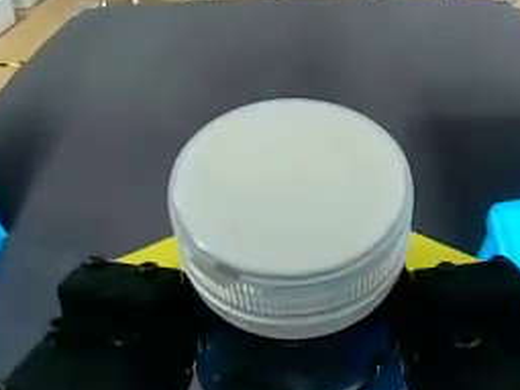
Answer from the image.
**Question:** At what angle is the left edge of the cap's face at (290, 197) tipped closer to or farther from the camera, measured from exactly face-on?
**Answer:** 1° farther from the camera

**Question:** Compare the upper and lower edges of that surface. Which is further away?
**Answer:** the upper edge

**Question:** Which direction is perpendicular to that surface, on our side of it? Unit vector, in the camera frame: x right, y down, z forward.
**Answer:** [-0.07, -0.53, -0.85]

